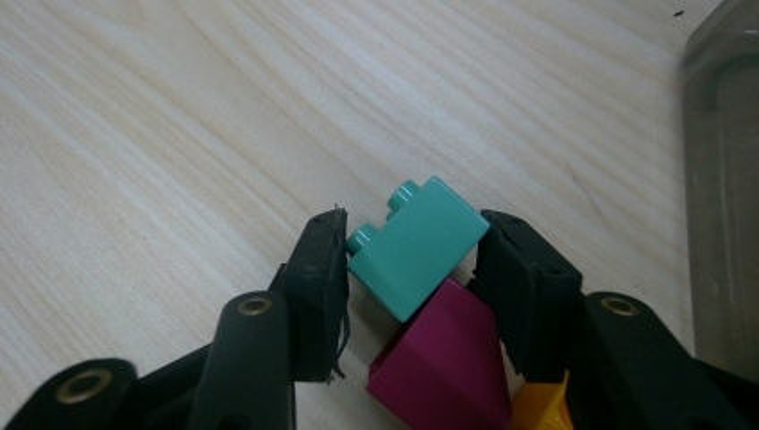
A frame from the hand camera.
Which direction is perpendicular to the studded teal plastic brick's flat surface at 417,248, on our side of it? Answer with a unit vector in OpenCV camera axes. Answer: [-0.02, -0.19, -0.98]
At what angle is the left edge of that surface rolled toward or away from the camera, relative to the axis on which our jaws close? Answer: 1 degree away from the camera
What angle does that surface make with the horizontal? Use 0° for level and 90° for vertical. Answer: 4 degrees
